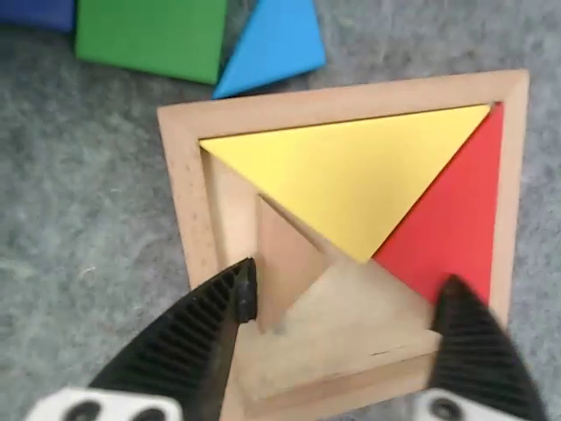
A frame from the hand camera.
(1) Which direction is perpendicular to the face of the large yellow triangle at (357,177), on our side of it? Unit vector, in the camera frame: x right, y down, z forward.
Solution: [0.22, 0.24, -0.95]
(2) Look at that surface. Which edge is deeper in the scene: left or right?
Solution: the right edge
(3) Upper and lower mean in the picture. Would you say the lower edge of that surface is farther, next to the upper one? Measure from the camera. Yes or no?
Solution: yes
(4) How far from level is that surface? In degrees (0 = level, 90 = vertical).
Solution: 2°
